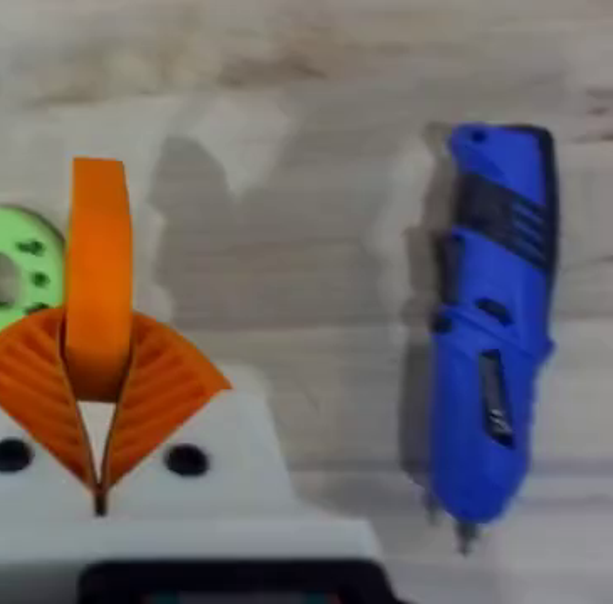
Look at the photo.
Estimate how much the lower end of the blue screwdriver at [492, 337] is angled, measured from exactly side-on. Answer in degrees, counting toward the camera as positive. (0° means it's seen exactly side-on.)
-11
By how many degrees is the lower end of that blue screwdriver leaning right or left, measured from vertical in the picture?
left by 5°
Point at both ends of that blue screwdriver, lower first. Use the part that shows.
[473, 555] and [510, 121]
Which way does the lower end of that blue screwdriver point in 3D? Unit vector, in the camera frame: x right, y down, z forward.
[-0.04, 0.99, 0.14]
